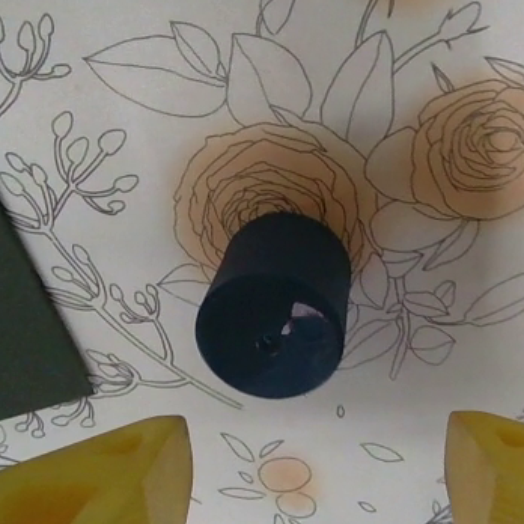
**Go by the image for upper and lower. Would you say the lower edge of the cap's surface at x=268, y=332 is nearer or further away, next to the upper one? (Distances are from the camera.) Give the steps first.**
Normal (right, down, forward): x=-0.18, y=0.43, z=-0.88
Result: further away

